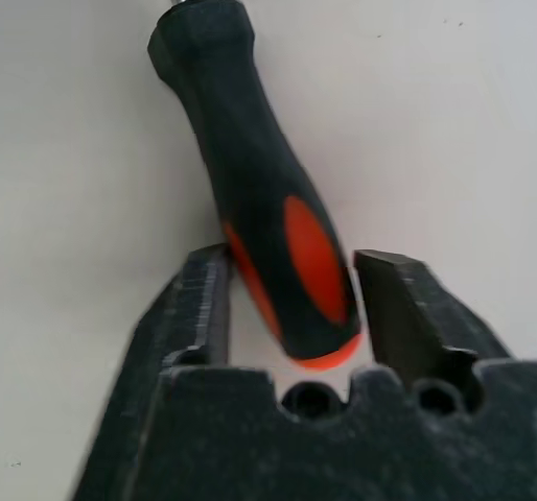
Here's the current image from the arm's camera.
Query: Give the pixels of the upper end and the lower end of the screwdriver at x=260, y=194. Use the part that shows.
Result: x=180, y=0 and x=333, y=367
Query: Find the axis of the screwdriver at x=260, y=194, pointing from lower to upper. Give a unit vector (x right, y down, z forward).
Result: x=-0.38, y=-0.92, z=-0.01
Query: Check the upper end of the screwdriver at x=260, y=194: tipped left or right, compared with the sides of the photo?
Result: Left.
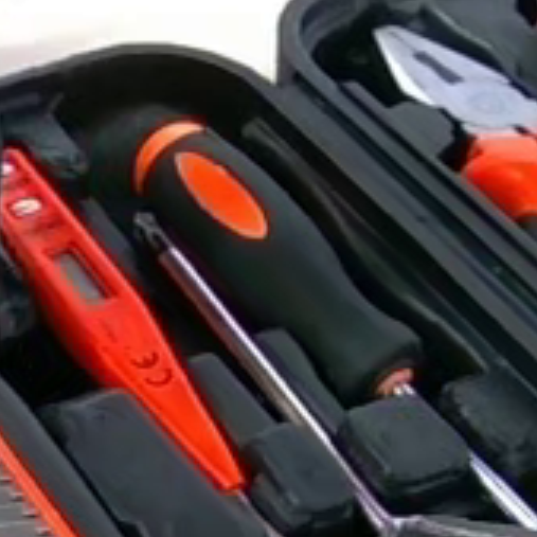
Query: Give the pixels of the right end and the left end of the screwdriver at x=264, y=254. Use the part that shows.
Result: x=412, y=400 and x=116, y=110
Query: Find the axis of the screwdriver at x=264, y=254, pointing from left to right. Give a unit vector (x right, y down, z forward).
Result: x=0.60, y=0.60, z=-0.53
